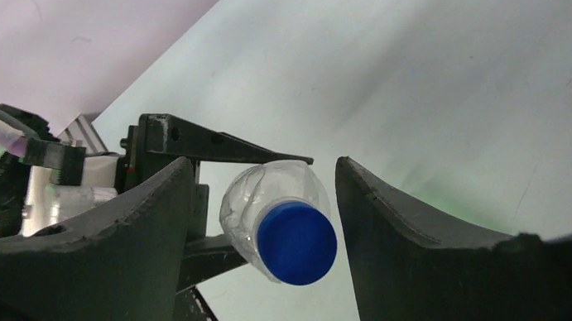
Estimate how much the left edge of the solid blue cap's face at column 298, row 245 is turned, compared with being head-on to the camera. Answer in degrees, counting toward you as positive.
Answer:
7
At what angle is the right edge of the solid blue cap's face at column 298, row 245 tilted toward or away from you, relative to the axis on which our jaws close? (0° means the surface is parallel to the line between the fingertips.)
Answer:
2° away
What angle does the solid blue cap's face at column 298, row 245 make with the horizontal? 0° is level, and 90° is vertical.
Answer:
39°
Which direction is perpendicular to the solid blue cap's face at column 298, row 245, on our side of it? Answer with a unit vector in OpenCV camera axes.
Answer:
[0.09, 0.02, -1.00]
